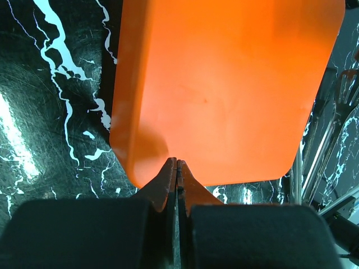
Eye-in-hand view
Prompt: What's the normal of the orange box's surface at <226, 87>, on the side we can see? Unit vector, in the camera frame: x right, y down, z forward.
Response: (0.43, 0.32, -0.84)

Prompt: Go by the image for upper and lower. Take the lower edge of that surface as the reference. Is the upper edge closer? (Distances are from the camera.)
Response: yes

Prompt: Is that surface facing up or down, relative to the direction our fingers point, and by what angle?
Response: 29° up

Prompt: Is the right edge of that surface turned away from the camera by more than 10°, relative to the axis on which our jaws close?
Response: yes

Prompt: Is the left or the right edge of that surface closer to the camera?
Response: the left edge

